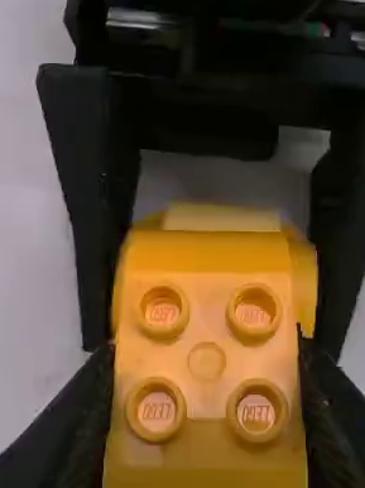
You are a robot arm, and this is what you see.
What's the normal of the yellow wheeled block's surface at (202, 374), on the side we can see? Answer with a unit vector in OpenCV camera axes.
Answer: x=-0.06, y=-0.39, z=-0.92
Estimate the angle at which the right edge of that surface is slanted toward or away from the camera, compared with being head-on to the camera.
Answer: 1° toward
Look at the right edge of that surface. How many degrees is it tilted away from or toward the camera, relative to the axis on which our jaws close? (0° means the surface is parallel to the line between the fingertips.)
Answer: 1° toward
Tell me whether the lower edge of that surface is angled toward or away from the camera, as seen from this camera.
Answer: toward
